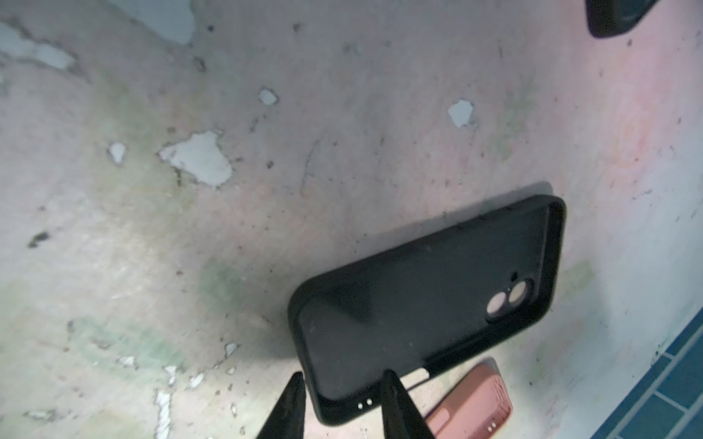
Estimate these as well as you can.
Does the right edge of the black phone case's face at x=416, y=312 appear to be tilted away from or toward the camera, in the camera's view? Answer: Away.
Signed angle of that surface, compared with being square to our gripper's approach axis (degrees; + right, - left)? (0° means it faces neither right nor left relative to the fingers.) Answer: 20
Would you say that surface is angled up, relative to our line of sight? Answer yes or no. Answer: No.
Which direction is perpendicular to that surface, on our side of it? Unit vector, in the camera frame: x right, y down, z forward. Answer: x=0.39, y=0.28, z=-0.88
